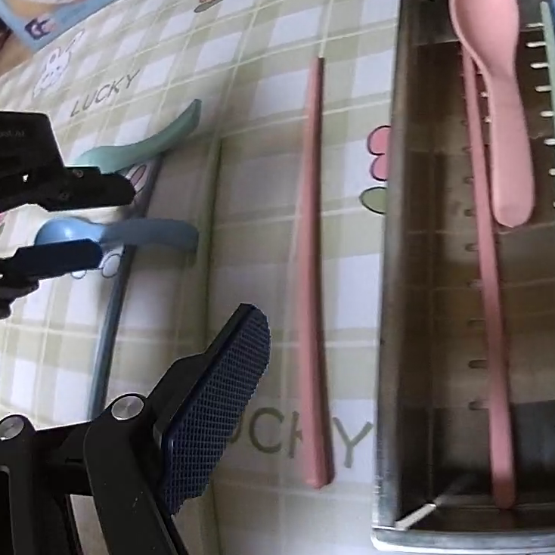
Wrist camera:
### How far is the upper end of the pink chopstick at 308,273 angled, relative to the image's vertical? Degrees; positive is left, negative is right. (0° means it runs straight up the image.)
0

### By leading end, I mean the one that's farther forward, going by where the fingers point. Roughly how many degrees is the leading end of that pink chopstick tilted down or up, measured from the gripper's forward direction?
44 deg up

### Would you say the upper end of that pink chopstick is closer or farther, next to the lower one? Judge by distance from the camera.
Farther

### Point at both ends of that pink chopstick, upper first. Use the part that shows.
316,56 and 319,488

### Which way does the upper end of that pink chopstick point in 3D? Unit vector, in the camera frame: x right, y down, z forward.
[0.03, -0.93, 0.36]

